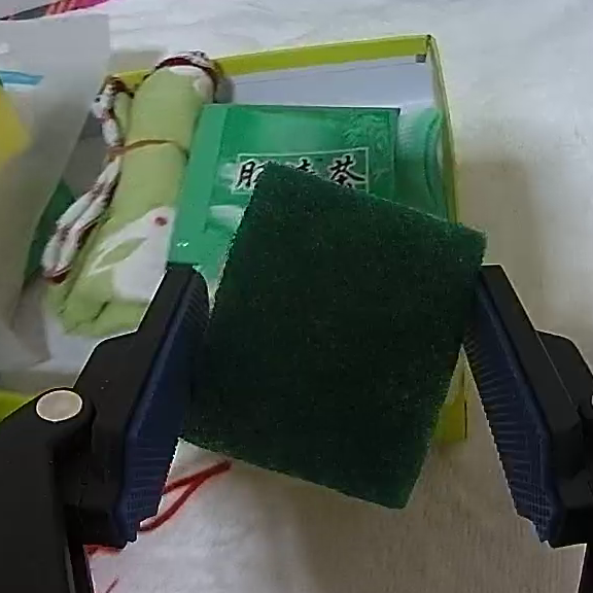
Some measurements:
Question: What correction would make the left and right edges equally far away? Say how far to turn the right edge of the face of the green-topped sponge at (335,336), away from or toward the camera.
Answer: turn it 1 degree away from the camera

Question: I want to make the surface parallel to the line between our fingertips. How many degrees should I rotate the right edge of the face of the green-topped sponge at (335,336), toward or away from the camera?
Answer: turn it 2 degrees away from the camera

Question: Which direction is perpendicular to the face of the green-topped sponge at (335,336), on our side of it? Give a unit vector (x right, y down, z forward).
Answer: [-0.07, -0.05, -1.00]

